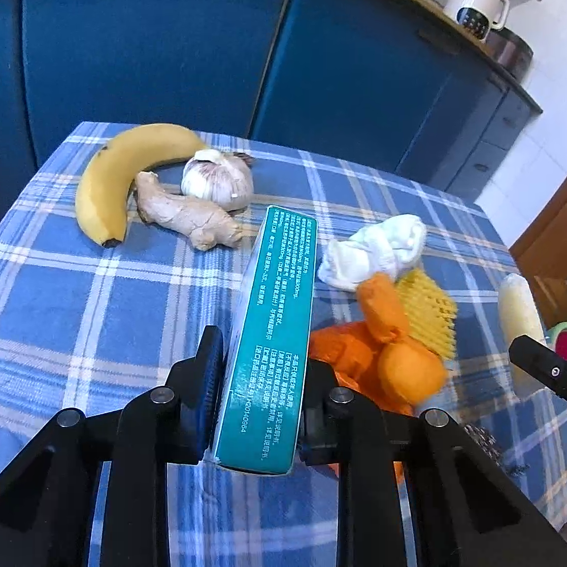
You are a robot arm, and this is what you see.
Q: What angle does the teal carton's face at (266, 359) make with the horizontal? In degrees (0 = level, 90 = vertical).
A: 2°
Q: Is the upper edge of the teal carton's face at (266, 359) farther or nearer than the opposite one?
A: farther
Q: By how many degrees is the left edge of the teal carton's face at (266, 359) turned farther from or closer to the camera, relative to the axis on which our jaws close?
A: 12° closer to the camera
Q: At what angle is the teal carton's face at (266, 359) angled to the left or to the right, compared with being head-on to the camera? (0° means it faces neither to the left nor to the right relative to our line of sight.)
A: 15° to the right
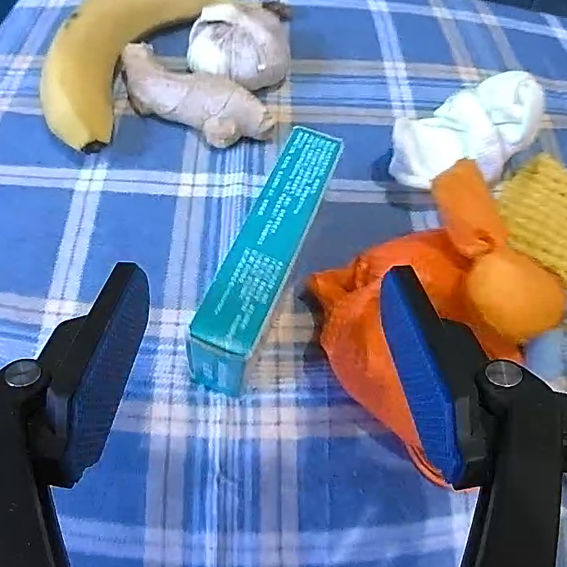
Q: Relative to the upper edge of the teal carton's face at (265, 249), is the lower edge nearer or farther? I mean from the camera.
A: nearer
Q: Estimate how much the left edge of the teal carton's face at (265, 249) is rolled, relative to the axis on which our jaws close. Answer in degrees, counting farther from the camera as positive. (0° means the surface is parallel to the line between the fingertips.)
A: -4
